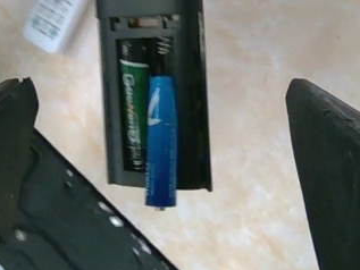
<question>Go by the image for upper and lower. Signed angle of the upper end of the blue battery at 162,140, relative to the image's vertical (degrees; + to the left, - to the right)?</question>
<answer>-1</answer>
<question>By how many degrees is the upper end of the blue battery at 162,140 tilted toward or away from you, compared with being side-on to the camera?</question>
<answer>Toward by 3°.</answer>
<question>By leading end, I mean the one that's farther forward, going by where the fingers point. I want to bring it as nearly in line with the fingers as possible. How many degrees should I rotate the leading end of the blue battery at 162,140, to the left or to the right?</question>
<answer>Turn it left by 1°.</answer>
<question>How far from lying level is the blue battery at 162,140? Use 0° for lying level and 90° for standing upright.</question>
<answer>1°.</answer>
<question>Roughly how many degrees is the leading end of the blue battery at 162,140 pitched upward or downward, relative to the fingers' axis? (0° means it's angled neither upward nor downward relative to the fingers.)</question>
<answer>Up by 29°.</answer>
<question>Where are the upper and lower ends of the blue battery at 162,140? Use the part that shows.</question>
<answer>163,76 and 160,208</answer>
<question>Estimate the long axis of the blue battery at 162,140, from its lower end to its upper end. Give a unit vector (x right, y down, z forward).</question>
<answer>[0.02, -1.00, -0.04]</answer>
